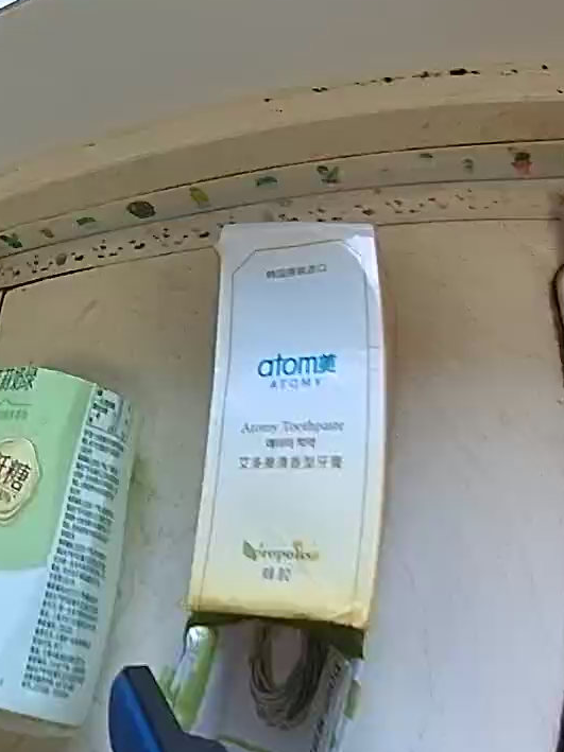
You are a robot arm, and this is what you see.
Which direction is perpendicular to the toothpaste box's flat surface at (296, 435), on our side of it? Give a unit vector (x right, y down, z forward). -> [-0.31, -0.43, -0.85]
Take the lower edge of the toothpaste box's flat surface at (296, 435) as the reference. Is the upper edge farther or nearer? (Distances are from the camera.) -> farther
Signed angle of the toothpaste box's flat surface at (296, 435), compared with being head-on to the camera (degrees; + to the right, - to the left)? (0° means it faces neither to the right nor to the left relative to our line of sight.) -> -17
